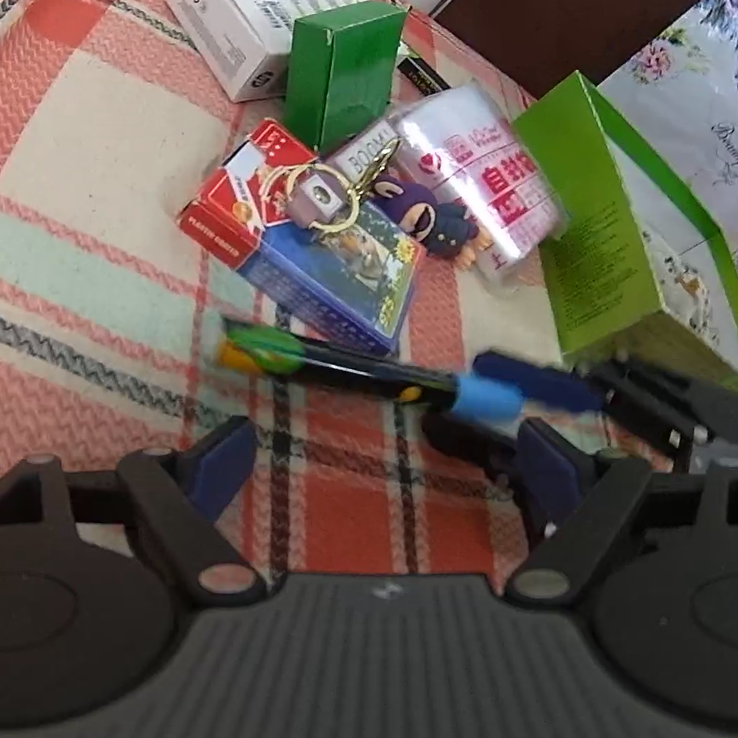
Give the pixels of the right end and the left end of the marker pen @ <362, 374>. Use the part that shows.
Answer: <522, 408> and <202, 335>
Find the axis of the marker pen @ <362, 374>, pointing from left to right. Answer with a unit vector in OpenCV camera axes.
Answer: (0.84, 0.20, 0.51)
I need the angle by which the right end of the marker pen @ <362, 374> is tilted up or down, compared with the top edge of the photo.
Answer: 13 degrees down.
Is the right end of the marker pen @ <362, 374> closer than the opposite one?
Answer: No.
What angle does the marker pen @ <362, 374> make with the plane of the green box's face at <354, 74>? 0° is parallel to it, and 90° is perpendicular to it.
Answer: 44 degrees.
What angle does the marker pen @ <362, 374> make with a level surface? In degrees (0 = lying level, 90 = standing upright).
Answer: 3 degrees.
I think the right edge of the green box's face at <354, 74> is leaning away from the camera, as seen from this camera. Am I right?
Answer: Yes.
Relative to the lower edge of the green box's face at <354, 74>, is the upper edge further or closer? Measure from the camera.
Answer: Closer.
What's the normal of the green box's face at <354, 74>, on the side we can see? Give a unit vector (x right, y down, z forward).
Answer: (0.86, 0.45, -0.22)
